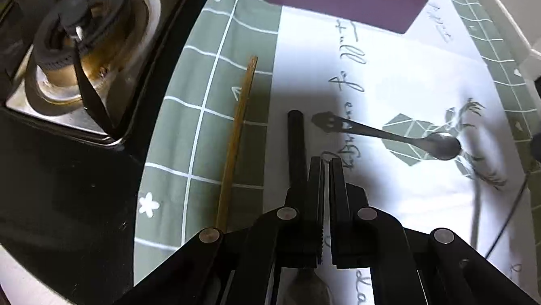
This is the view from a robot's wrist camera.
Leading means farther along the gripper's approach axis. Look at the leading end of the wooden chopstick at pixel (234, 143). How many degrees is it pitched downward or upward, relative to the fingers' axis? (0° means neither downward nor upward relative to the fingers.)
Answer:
Up by 41 degrees.
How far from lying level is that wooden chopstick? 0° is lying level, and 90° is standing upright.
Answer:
1 degree.
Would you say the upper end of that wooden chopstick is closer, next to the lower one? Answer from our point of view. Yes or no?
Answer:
No.
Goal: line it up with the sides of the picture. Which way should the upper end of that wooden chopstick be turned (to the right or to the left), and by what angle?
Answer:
Turn it left by 11 degrees.
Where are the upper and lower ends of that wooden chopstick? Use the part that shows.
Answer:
(254, 55) and (220, 231)
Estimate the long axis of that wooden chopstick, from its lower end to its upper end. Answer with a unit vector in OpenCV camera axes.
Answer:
[0.12, -0.93, 0.35]
